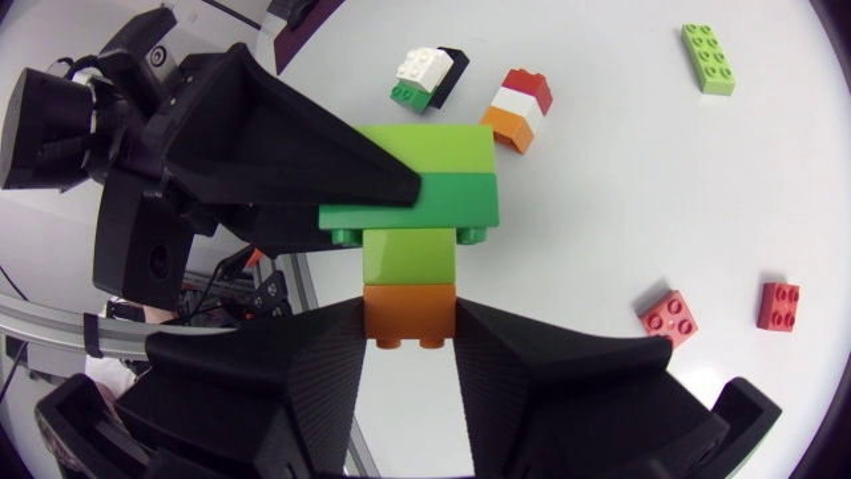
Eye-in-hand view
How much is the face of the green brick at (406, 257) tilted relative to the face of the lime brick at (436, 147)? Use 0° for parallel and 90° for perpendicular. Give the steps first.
Normal (right, down, forward): (0.01, -0.04, -1.00)
Other normal: (0.03, -0.07, -1.00)
Result: 2 degrees
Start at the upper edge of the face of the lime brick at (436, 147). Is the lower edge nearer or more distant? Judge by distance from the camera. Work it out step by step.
Normal (right, down, forward): (0.03, -0.07, -1.00)
Result: nearer
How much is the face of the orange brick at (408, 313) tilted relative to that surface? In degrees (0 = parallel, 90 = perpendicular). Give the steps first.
Normal (right, down, forward): (-0.01, 0.05, -1.00)
Other normal: (0.03, -0.07, -1.00)
Result: 7 degrees
